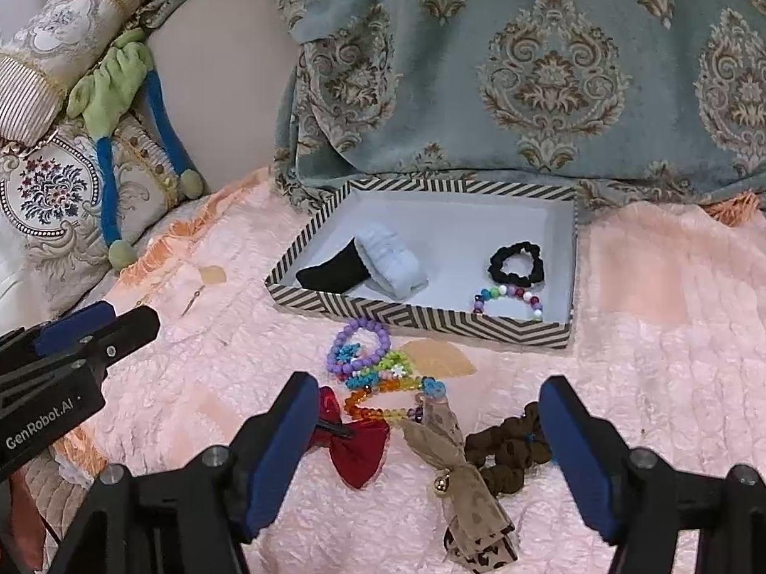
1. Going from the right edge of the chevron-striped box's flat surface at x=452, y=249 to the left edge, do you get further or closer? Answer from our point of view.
further
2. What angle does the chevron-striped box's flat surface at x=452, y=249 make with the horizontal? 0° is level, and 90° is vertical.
5°
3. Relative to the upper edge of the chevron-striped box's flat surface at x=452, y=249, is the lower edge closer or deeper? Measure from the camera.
closer
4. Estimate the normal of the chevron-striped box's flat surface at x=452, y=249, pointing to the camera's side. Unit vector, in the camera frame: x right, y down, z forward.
x=-0.24, y=-0.69, z=-0.68
